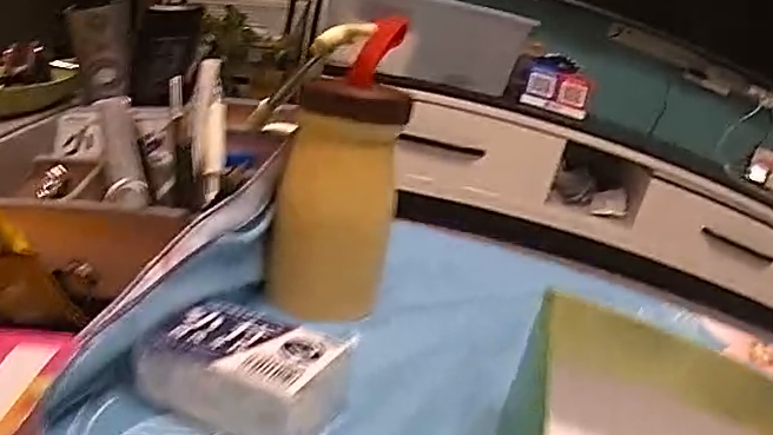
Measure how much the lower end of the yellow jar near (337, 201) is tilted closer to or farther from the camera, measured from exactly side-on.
15 degrees farther
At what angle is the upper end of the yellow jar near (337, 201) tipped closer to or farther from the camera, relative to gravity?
4 degrees farther
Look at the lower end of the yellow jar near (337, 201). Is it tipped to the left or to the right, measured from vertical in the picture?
left
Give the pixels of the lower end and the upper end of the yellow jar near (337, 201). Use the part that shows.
(317, 322) and (358, 82)
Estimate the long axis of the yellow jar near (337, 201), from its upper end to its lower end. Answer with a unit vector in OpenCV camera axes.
x=-0.18, y=0.95, z=0.26
